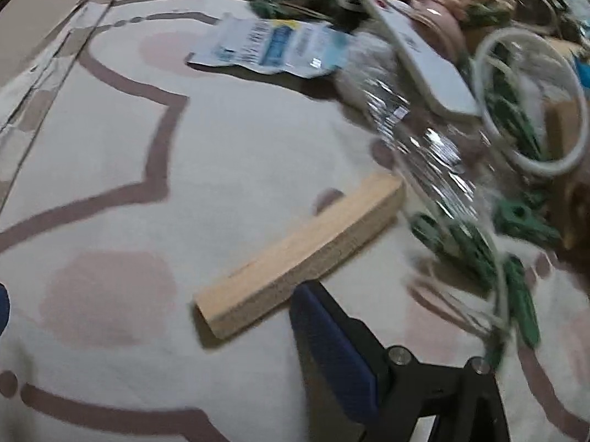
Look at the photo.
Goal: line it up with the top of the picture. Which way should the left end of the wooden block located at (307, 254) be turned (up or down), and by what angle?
Turn it 36 deg up.

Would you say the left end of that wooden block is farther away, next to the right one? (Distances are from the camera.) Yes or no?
No.

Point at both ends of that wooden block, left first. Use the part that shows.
(204, 319) and (402, 178)

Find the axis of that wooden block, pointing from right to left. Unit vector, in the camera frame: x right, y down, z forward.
x=-0.77, y=0.49, z=-0.41

